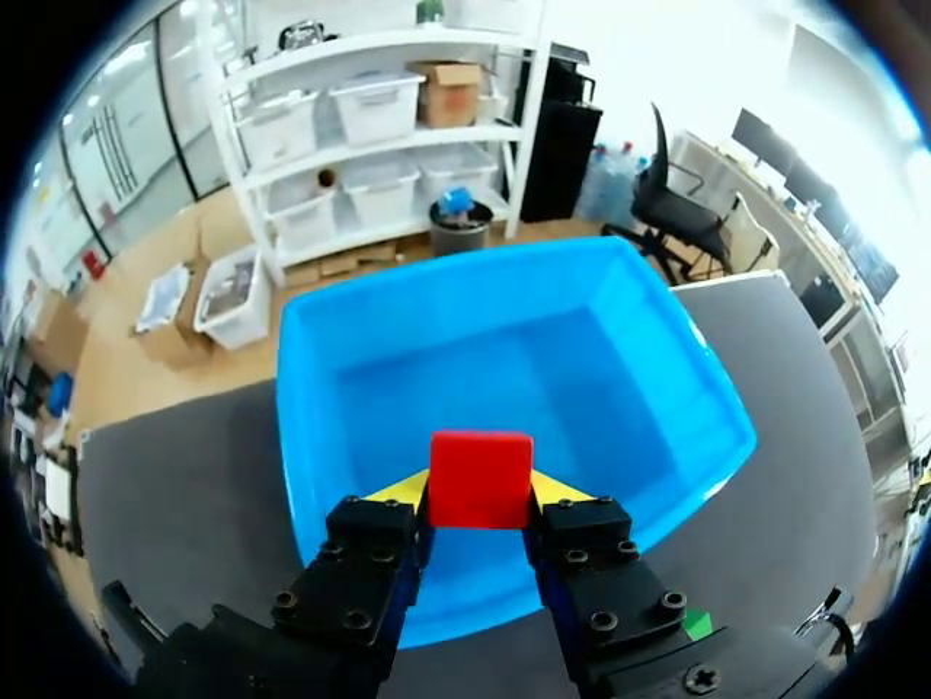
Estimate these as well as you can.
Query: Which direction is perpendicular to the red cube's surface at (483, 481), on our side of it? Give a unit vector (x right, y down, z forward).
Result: x=-0.02, y=-0.19, z=-0.98
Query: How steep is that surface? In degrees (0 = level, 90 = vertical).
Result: 23 degrees.
